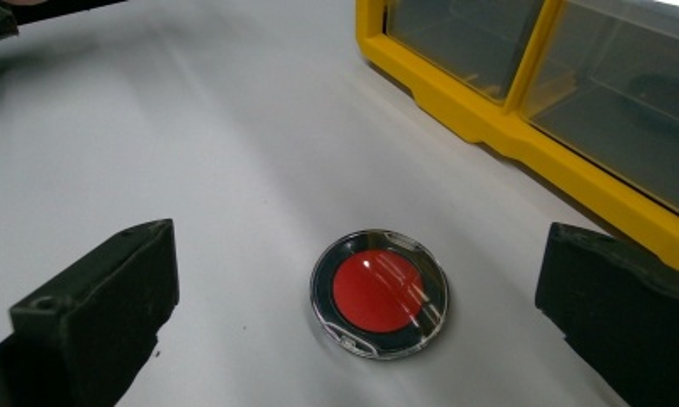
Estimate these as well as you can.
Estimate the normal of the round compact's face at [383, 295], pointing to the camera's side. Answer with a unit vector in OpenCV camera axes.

[-0.02, -0.61, -0.79]

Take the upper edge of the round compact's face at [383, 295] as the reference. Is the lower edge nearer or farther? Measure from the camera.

nearer

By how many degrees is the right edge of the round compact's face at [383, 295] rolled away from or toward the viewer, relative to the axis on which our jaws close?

toward the viewer by 4°

